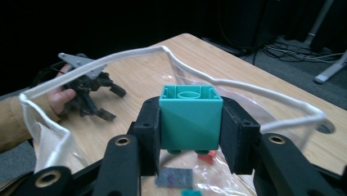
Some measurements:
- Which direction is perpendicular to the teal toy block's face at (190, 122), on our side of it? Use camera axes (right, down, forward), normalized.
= (-0.02, 0.21, -0.98)
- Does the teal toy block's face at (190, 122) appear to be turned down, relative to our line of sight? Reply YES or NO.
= YES
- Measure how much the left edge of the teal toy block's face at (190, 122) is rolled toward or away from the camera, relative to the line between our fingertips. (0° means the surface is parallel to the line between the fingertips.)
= 2° away
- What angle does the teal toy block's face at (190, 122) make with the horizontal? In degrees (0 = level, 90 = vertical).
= 58°
